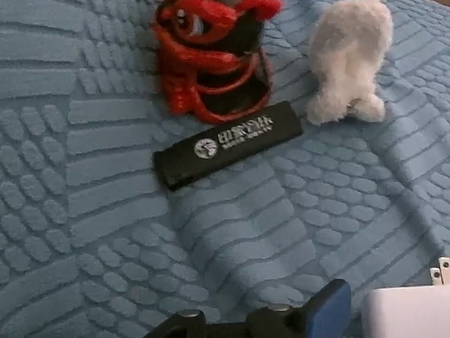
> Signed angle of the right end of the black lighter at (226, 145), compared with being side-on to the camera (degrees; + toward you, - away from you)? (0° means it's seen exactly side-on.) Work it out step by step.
Ends: right (298, 115); left (156, 177)
Axis, left to right (right, down, forward): x=0.91, y=-0.39, z=0.17
Result: -12
